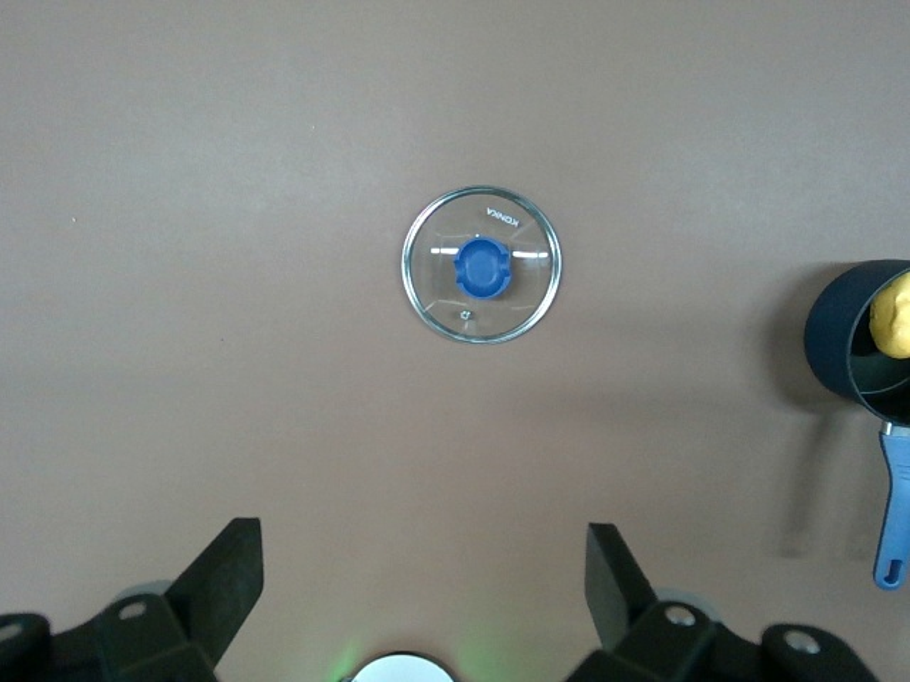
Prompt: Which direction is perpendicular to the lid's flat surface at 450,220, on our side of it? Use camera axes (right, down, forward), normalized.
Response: x=-0.03, y=0.18, z=-0.98

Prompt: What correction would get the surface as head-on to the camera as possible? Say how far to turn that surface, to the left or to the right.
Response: Turn it 2 degrees right

